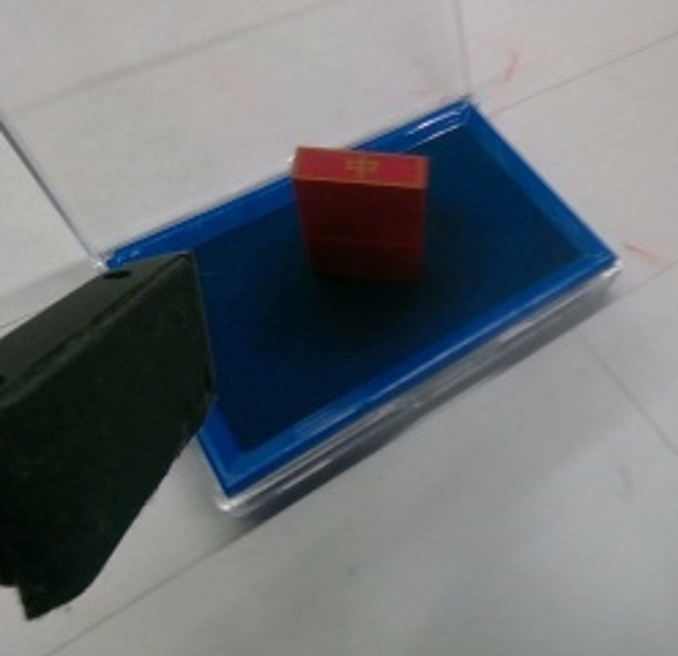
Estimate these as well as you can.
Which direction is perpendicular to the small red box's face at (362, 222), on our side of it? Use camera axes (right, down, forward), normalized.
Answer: [-0.16, 0.84, -0.52]
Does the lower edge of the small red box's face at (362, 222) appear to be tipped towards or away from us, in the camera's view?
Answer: Away from us.
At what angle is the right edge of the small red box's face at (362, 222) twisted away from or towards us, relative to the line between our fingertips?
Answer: Towards us by 3°.
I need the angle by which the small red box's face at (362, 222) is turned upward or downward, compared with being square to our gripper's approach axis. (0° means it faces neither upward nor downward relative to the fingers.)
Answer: Downward by 40°.
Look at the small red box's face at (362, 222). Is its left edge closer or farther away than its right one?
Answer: Farther away.
